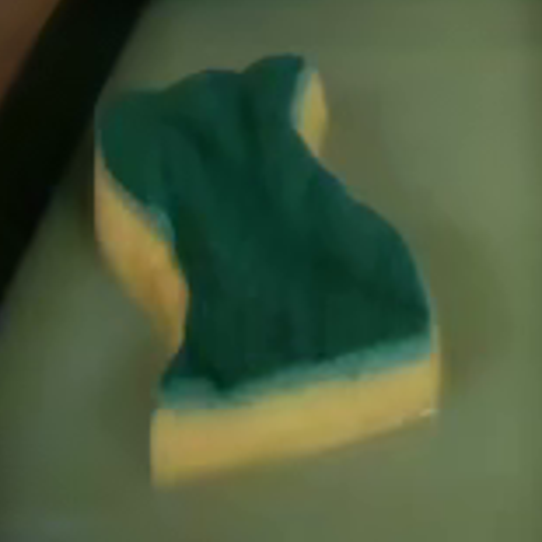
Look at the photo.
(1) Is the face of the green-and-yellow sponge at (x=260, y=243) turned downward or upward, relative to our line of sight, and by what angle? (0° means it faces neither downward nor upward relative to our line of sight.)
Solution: 44 degrees up.
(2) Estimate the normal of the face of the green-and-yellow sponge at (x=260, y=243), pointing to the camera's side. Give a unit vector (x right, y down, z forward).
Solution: x=-0.10, y=-0.67, z=-0.74
